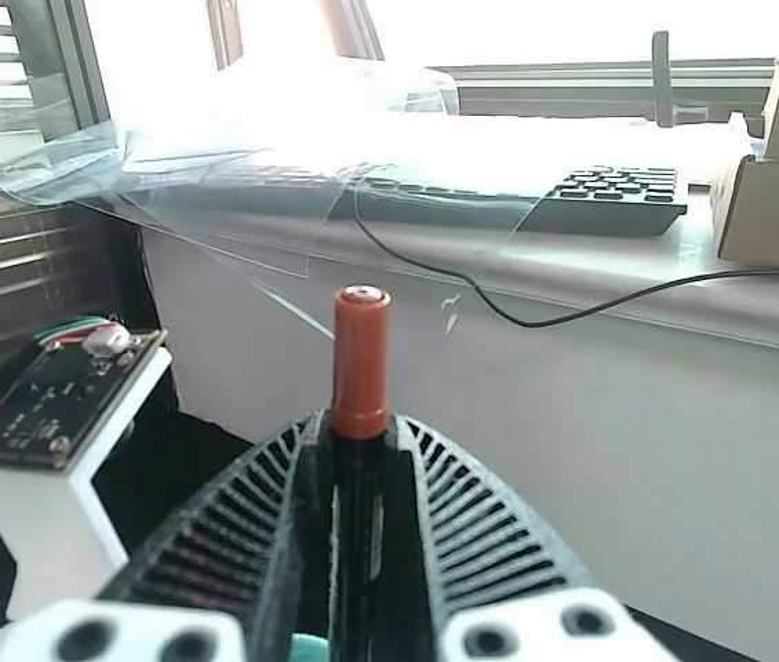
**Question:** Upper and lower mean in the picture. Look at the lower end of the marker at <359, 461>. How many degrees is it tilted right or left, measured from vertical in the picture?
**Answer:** Left by 1°

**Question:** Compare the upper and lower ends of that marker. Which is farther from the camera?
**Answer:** The lower end

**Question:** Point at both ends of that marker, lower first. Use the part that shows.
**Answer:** <354, 661> and <363, 285>

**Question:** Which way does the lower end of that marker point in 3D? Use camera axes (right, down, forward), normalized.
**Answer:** [-0.04, 0.96, 0.26]

